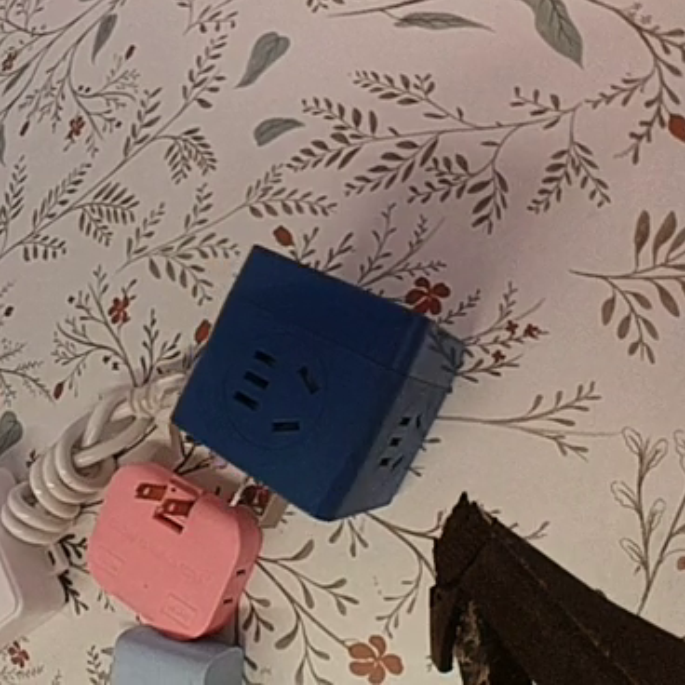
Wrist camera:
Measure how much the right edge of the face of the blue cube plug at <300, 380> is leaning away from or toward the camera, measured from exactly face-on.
Toward by 25°
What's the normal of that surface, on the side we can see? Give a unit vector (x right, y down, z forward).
x=-0.37, y=-0.14, z=-0.92
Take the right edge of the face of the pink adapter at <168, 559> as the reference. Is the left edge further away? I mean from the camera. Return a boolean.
True
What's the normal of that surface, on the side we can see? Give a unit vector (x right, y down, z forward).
x=-0.36, y=-0.15, z=-0.92
